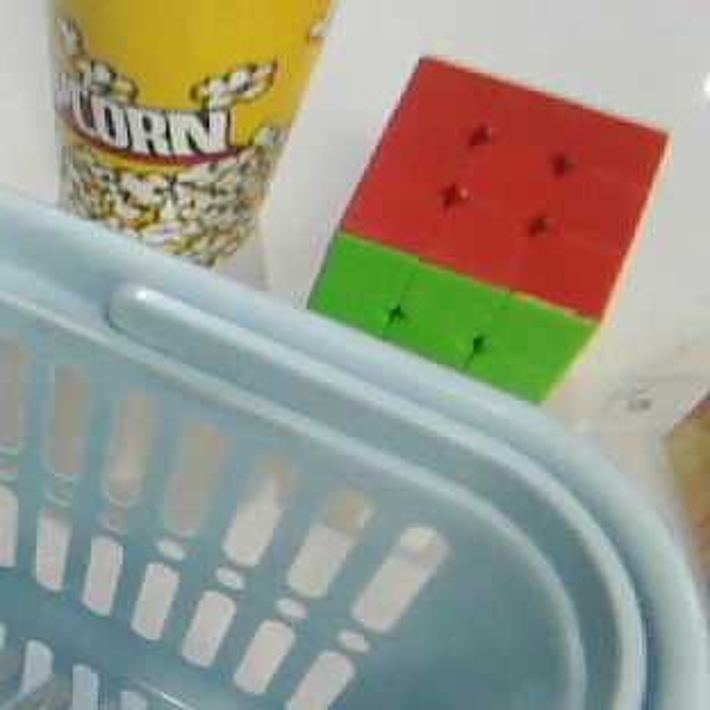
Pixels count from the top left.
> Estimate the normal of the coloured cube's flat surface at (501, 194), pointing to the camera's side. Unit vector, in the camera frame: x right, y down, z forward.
(0.26, -0.52, -0.81)
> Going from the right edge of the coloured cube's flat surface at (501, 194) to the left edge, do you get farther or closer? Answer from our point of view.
Closer
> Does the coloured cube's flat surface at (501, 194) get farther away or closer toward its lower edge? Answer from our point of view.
Closer
